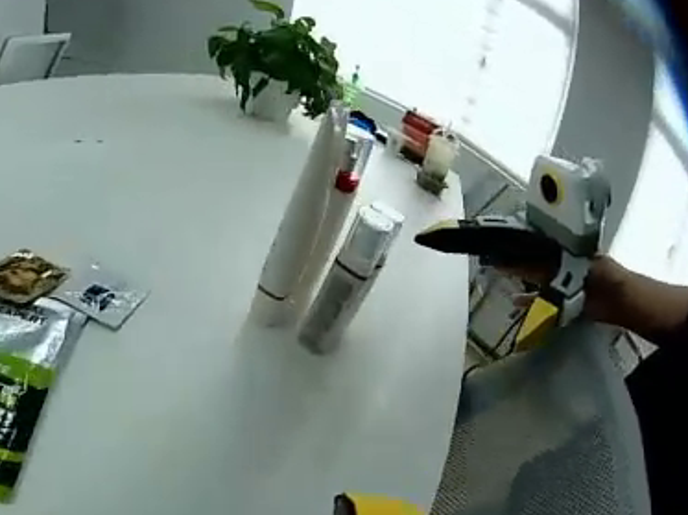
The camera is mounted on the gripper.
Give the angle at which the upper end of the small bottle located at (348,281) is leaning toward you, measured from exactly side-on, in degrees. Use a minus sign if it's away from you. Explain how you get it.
Ends: upper (381,212); lower (311,349)
Axis, lower to upper (right, down, forward): x=0.42, y=-0.82, z=-0.39
Result: 27

